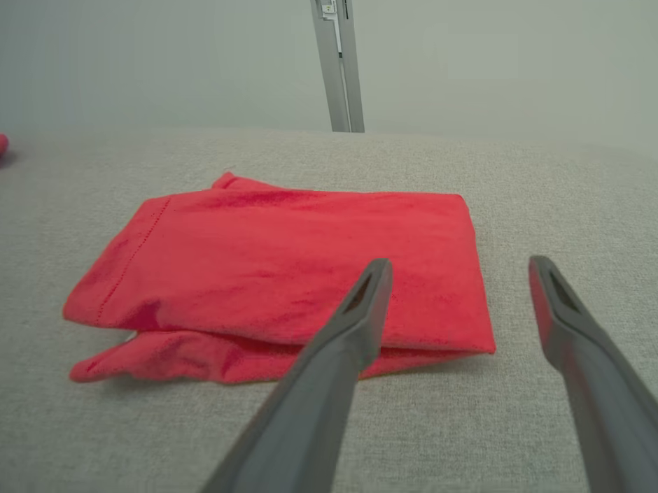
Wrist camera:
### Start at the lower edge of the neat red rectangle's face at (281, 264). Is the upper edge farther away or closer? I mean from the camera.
farther away

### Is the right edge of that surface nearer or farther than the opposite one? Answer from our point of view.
nearer

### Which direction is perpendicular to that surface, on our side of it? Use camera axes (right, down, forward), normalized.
(-0.13, -0.70, -0.70)

